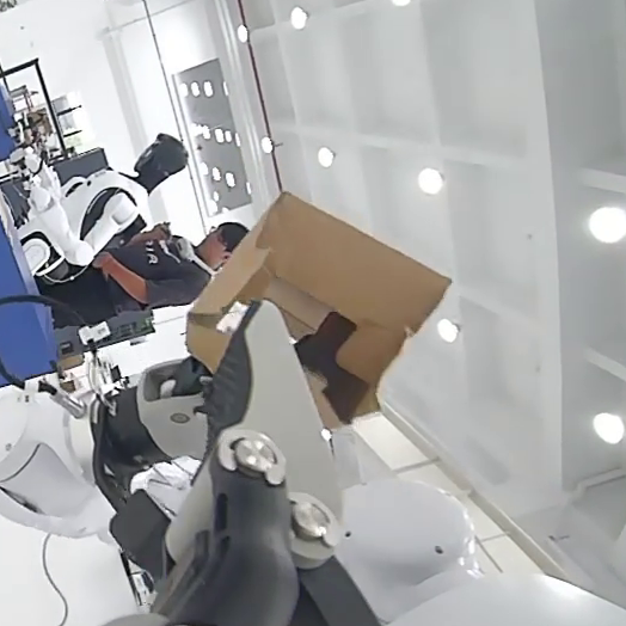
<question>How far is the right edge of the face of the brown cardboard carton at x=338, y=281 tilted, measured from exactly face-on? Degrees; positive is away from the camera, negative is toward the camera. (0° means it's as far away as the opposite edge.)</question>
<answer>6</answer>
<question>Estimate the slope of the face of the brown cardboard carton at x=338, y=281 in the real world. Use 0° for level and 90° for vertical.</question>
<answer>80°.</answer>
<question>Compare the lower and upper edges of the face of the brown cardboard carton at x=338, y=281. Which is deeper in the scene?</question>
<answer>The upper edge.</answer>
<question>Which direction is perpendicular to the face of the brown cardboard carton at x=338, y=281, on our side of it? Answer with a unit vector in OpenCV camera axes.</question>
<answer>(0.08, -0.17, -0.98)</answer>
